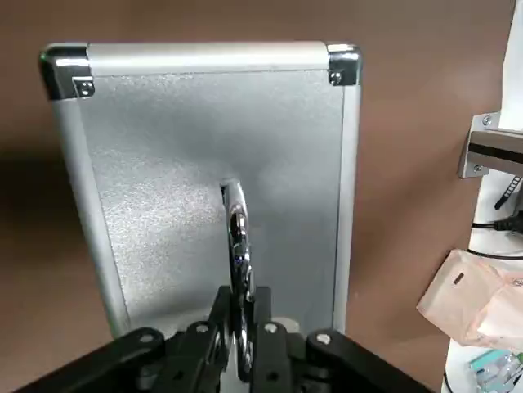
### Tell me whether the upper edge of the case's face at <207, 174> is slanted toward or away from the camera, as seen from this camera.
Toward the camera.

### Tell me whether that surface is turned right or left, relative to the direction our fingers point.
Right.

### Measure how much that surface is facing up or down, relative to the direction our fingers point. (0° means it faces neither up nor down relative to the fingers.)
11° down.

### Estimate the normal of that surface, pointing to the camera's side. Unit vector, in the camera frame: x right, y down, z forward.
[0.22, 0.29, -0.93]

